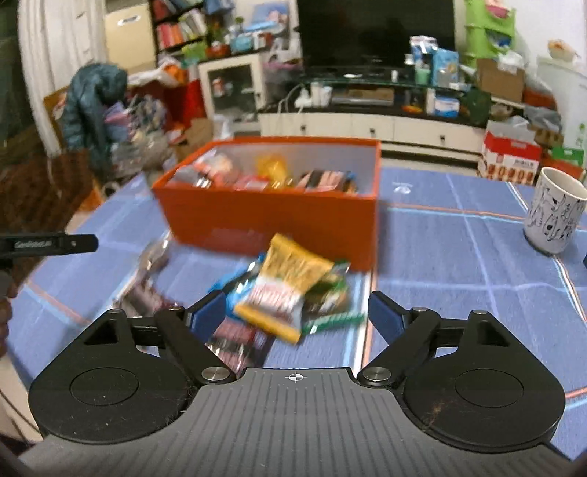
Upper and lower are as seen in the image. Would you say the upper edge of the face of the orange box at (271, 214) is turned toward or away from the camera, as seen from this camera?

Toward the camera

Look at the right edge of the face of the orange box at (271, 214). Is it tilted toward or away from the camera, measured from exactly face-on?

Toward the camera

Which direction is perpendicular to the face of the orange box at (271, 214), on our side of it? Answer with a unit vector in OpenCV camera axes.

[-0.29, 0.62, -0.72]

